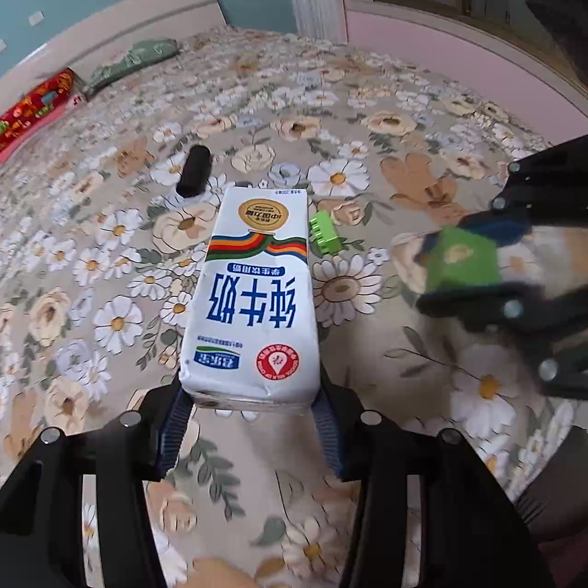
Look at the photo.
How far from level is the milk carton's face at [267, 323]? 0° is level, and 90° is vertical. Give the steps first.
Normal (right, down, forward): (0.10, -0.61, -0.78)
Up: (-0.09, -0.47, -0.88)
Result: 15 degrees

